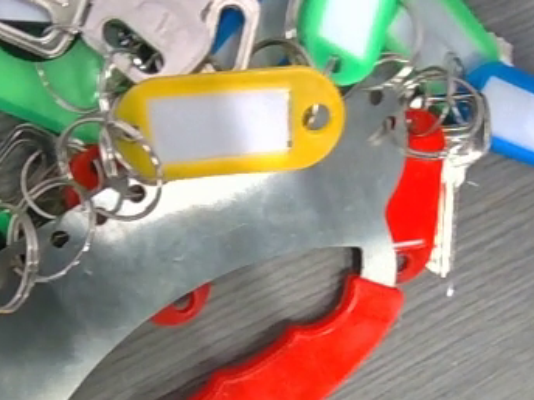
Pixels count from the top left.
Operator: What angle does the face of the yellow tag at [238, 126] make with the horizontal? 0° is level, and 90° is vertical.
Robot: 17 degrees
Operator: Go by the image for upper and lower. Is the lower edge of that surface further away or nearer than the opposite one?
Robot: further away
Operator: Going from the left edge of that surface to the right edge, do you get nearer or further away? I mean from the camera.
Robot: further away
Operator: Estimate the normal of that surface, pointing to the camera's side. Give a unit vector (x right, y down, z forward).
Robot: x=0.18, y=0.36, z=-0.92
